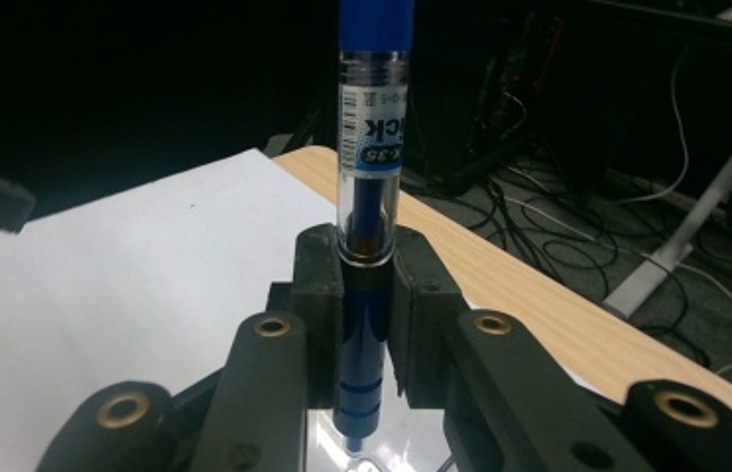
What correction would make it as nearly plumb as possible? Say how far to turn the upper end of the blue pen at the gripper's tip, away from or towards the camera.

turn it towards the camera by 16 degrees

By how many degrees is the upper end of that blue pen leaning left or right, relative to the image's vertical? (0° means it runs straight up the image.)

right by 2 degrees

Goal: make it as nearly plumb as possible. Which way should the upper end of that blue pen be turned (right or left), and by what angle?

turn it right by 6 degrees

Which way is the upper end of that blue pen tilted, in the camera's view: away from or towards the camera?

towards

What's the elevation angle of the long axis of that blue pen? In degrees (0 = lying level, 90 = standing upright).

73 degrees

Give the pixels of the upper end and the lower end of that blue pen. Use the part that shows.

[377, 0] and [359, 452]

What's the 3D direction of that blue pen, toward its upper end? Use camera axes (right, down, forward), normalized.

[0.03, -0.93, -0.37]

